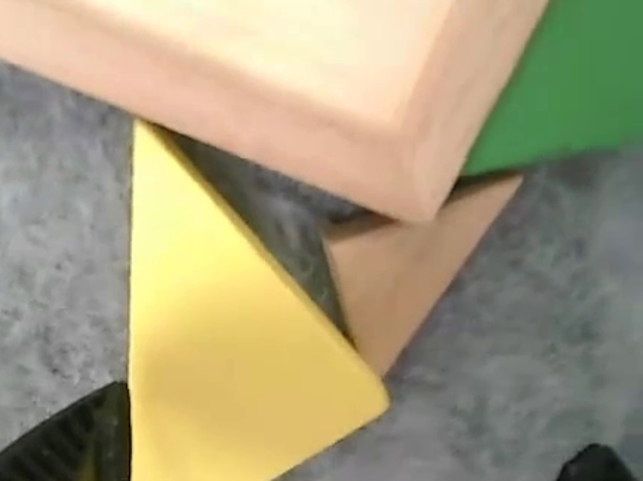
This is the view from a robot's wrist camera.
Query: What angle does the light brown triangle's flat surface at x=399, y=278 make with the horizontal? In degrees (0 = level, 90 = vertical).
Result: 5 deg
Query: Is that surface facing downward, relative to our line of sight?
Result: Yes
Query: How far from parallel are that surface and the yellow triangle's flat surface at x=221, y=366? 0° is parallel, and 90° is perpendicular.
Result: 13 deg
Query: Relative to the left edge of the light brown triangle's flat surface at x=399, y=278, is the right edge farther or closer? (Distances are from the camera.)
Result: Farther
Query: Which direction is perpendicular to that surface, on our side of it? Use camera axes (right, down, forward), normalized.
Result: [0.29, 0.27, -0.92]
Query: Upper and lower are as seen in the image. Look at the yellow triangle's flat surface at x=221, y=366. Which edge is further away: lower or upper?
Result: Lower
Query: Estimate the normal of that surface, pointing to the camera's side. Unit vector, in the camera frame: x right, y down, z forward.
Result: [0.08, 0.30, -0.95]
